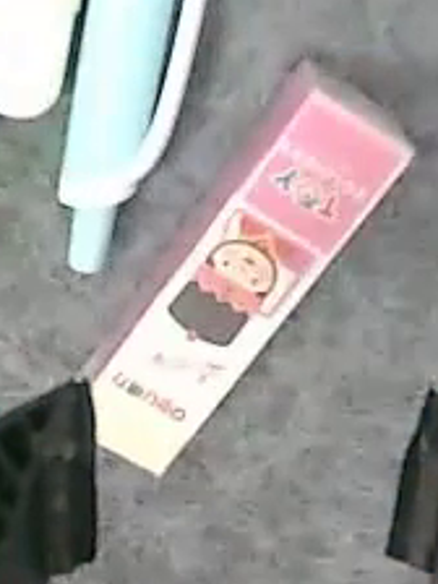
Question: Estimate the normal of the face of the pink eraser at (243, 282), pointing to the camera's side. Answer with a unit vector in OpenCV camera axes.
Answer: x=-0.01, y=0.38, z=-0.93

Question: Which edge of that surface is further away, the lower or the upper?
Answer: The lower edge

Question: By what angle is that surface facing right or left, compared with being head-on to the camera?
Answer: 0°

